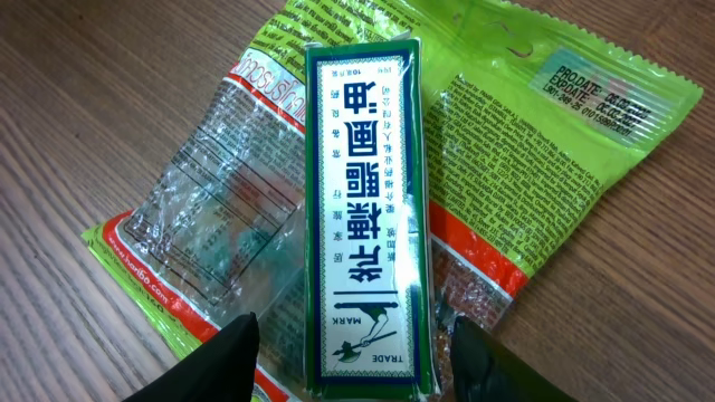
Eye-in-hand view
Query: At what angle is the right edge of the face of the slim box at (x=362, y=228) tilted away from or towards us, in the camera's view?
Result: 6 degrees towards us
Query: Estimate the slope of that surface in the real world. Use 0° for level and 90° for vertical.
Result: 4 degrees
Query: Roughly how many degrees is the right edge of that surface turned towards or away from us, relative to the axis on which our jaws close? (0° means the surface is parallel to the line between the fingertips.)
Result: 7 degrees towards us
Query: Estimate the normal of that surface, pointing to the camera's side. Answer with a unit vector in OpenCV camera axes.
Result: x=-0.11, y=-0.11, z=-0.99
